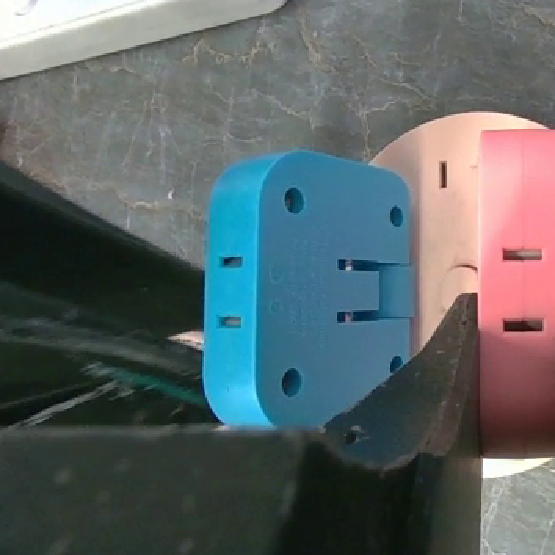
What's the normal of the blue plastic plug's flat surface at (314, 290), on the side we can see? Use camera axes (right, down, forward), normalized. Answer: [0.64, -0.03, -0.77]
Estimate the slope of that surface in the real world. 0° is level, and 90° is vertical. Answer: 83 deg.
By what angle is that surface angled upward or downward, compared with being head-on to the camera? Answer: Up by 2 deg.
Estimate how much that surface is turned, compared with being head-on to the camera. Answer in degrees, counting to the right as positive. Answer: 42
